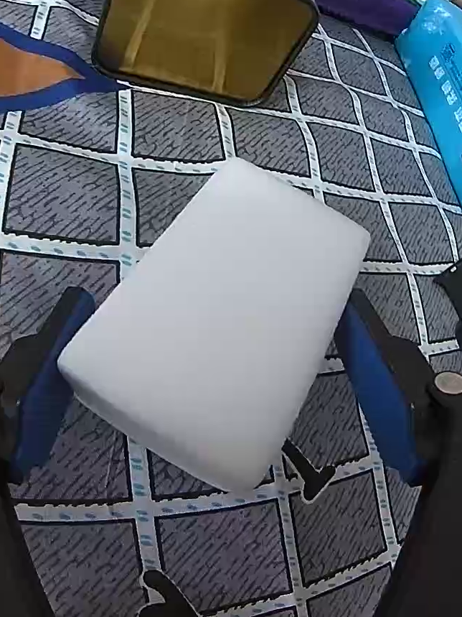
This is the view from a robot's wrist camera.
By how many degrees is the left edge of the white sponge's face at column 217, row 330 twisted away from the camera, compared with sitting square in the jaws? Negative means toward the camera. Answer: -10
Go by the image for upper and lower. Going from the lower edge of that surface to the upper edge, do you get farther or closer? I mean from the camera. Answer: farther
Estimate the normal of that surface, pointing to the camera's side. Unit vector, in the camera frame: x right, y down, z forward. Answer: [0.22, -0.40, -0.89]
